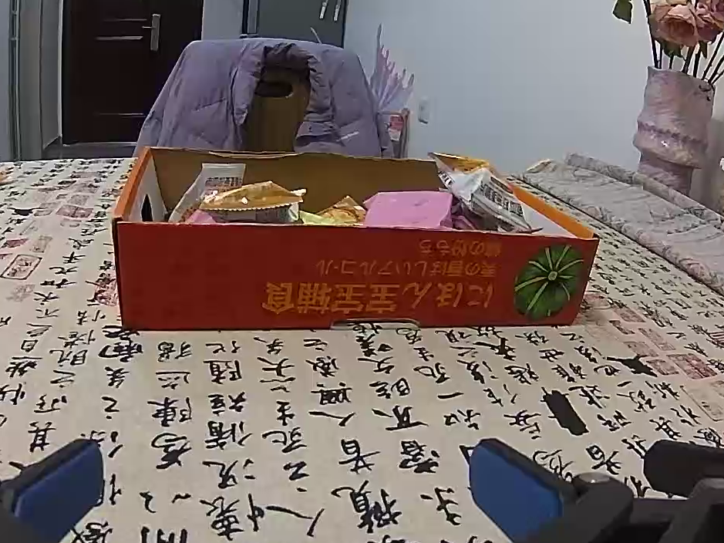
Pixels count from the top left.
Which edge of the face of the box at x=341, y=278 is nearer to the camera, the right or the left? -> Left.
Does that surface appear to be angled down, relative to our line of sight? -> Yep.
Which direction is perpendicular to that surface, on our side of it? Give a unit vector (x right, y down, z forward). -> x=0.25, y=0.45, z=-0.85
